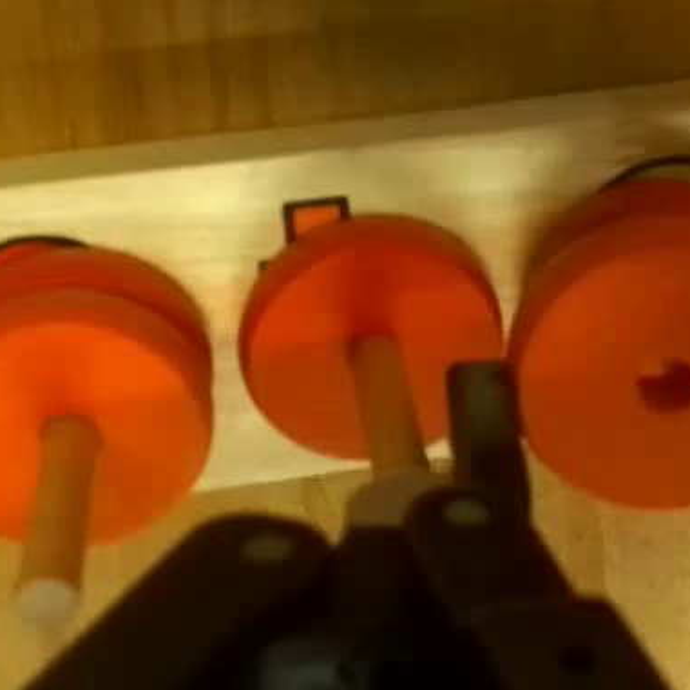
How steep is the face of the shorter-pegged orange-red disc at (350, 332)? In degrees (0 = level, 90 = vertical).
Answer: 4 degrees
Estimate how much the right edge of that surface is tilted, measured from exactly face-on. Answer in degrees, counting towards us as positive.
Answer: -4
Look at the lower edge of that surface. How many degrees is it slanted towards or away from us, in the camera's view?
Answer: away by 28 degrees
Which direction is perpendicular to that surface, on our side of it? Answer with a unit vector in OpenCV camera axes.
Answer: [0.06, 0.47, -0.88]
